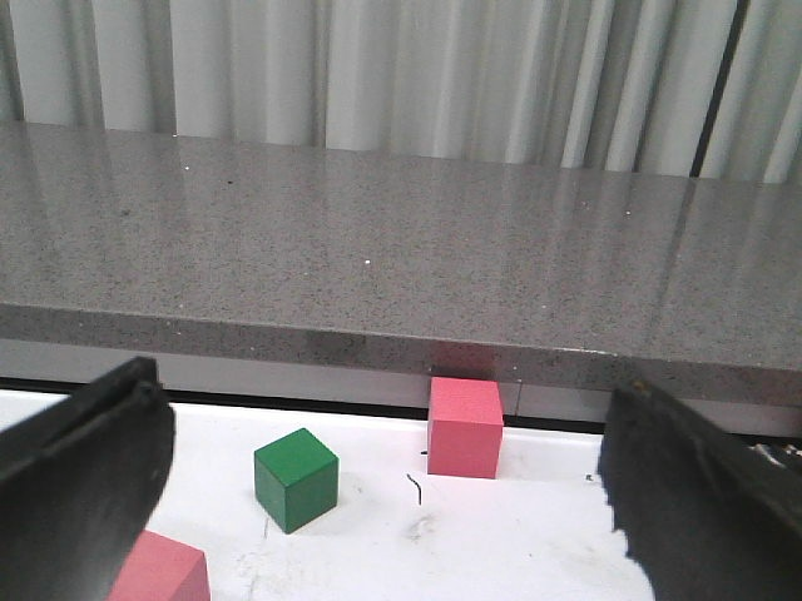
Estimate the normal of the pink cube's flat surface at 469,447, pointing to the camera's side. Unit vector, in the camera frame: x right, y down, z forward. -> x=-0.06, y=0.49, z=-0.87
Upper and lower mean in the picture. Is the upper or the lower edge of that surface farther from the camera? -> Lower
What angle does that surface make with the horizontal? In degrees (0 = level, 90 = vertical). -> 89 degrees
